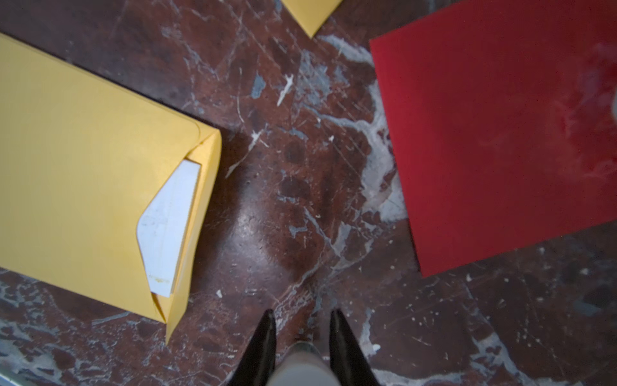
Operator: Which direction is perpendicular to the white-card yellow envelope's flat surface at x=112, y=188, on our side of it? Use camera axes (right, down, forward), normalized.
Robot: x=-0.01, y=0.28, z=-0.96
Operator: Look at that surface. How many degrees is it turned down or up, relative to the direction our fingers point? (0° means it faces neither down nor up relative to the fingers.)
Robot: Up by 10 deg
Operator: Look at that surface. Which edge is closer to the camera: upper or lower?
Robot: Upper
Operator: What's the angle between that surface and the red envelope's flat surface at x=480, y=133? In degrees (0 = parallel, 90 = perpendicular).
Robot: 2 deg
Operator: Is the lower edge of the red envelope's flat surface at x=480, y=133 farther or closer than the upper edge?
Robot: Farther
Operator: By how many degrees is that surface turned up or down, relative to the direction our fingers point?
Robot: Up by 7 deg
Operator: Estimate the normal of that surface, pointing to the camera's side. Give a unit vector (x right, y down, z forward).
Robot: x=-0.01, y=0.32, z=-0.95
